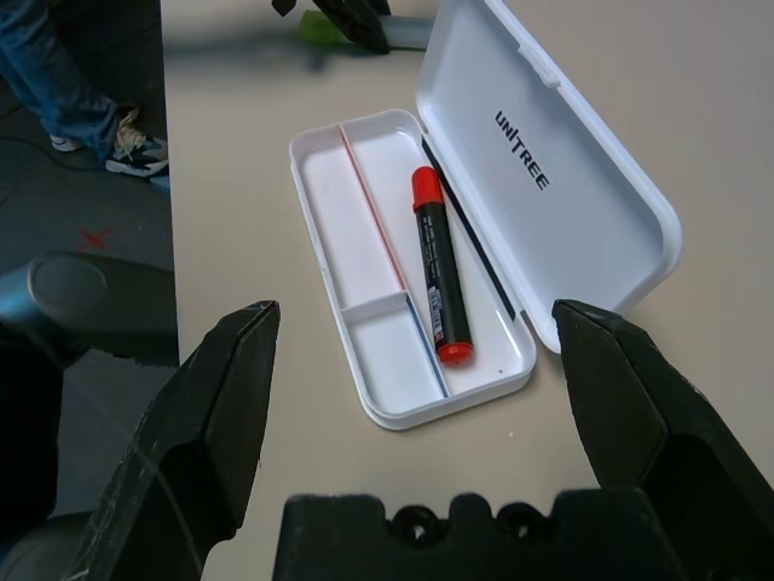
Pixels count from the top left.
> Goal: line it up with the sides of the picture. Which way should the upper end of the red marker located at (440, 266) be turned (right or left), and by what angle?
turn it 10 deg right
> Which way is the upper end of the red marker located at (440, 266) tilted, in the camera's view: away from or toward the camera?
away
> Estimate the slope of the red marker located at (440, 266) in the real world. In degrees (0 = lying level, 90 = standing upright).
1 deg
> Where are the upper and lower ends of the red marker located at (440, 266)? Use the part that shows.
(422, 167) and (457, 365)
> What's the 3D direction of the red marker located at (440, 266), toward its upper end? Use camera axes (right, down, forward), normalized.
(-0.09, -0.85, 0.51)
